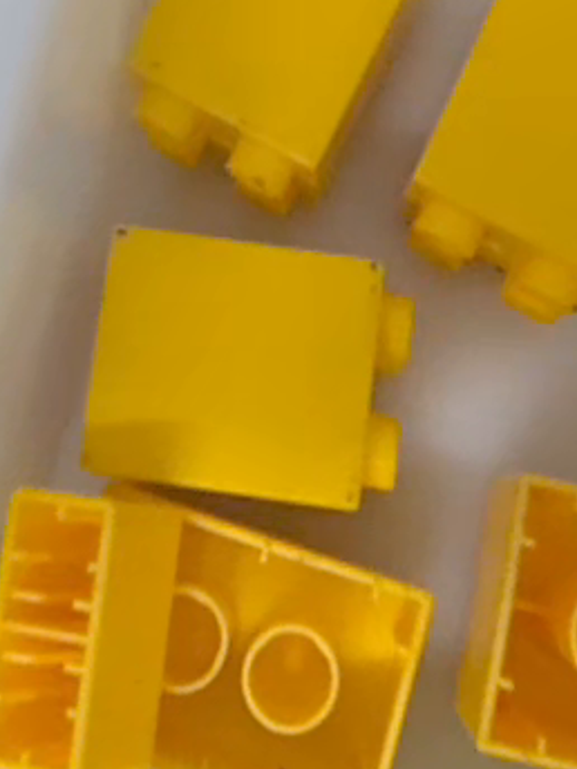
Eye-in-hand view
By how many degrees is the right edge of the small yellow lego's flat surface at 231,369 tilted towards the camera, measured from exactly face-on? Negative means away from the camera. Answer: 5
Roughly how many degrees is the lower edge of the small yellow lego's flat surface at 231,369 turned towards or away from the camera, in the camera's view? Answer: Towards by 3 degrees.
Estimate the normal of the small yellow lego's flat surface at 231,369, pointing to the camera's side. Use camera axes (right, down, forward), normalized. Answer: x=-0.05, y=-0.04, z=-1.00
